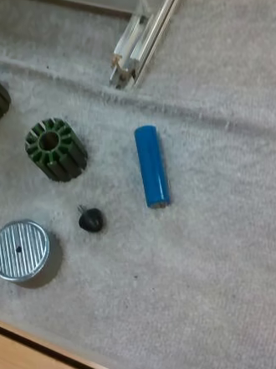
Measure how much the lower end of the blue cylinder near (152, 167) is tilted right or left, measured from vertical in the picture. right by 11°
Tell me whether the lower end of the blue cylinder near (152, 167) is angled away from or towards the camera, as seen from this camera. towards the camera
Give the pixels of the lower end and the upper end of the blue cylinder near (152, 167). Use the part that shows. (160, 207) and (144, 126)
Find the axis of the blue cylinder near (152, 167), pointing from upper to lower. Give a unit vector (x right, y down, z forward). [0.17, 0.91, -0.37]
